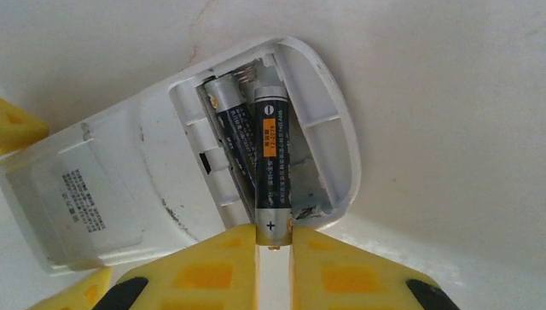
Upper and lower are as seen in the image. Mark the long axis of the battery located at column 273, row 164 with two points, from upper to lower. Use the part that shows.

column 271, row 86 and column 275, row 246

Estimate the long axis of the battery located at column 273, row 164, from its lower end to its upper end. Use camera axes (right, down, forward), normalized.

[-0.03, -1.00, 0.01]

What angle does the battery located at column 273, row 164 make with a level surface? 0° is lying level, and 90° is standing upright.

18 degrees

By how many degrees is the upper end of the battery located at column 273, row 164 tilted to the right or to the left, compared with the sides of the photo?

2 degrees to the left

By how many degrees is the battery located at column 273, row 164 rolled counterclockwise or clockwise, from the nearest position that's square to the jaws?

2 degrees counterclockwise

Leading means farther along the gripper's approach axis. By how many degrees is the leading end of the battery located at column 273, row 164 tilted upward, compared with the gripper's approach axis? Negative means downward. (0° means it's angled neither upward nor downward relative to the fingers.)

57

